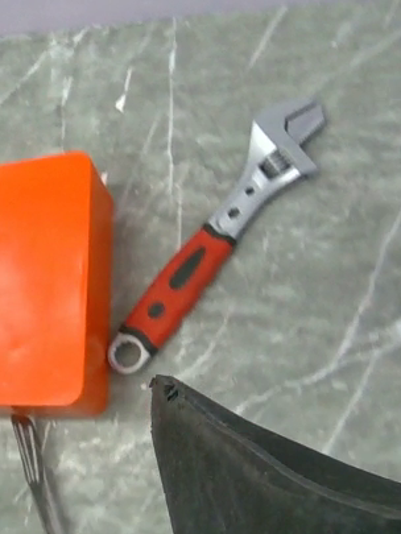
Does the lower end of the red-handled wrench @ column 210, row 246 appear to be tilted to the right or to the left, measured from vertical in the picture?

To the left.

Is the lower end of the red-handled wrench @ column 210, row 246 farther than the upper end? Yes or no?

No.

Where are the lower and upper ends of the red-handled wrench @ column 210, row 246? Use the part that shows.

column 116, row 370 and column 319, row 103

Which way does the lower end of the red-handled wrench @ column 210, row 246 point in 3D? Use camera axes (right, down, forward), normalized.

(-0.57, 0.78, -0.26)

